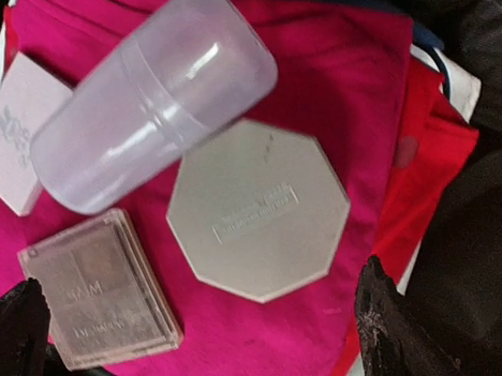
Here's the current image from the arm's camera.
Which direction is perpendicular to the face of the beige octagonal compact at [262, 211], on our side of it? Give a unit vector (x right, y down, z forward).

[-0.17, 0.09, -0.98]

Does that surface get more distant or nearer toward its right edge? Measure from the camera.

nearer

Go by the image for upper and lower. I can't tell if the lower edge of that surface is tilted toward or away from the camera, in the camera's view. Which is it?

away from the camera

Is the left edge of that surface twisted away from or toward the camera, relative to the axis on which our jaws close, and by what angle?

away from the camera by 18°

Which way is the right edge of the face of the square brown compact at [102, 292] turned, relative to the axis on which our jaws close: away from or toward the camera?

toward the camera

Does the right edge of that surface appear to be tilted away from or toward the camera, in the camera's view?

toward the camera

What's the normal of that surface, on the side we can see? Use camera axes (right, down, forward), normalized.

[-0.14, 0.05, -0.99]

